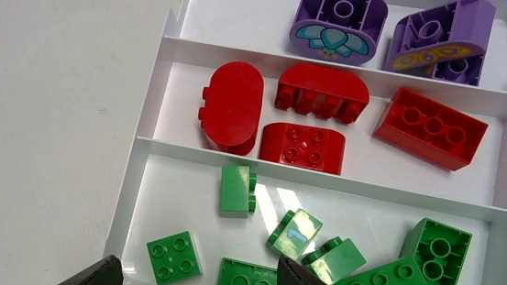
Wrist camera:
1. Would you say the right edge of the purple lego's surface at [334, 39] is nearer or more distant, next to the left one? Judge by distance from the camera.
nearer
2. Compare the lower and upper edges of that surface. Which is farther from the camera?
lower
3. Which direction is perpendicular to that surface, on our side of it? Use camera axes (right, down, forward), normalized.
[-0.30, 0.88, -0.37]
